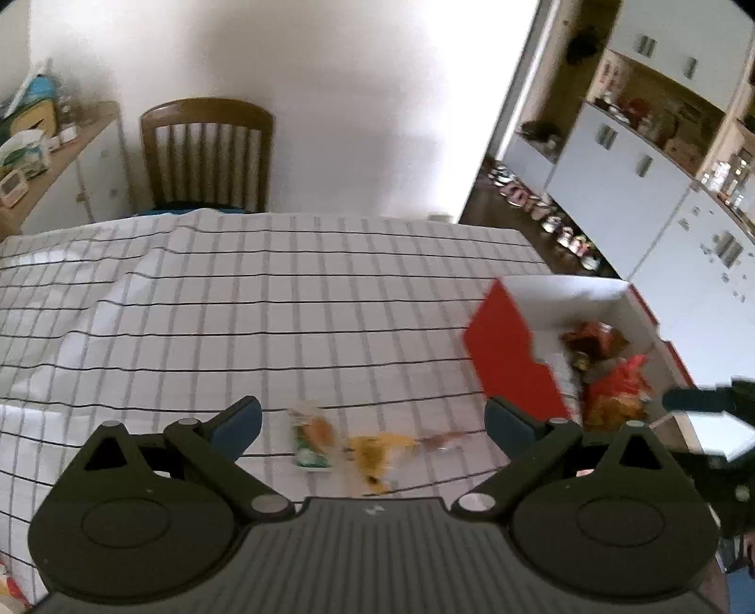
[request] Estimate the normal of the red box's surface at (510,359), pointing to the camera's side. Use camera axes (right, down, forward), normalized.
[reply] x=-0.95, y=0.02, z=-0.30
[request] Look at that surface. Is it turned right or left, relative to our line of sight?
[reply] left
